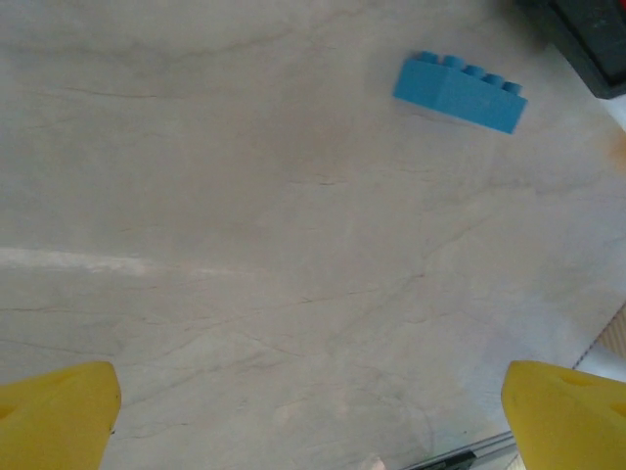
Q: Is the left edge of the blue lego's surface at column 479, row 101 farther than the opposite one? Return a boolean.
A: False
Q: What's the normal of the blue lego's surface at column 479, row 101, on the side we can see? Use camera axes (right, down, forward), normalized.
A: [0.45, 0.48, -0.75]
